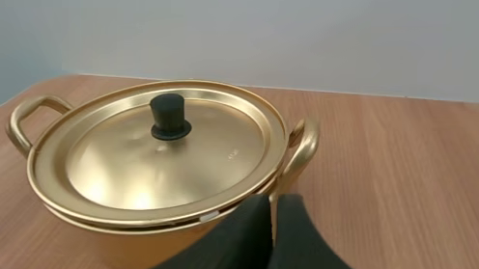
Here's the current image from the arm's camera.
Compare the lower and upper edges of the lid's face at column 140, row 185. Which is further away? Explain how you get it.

Normal (right, down, forward): x=-0.13, y=-0.83, z=-0.55
Result: Upper.

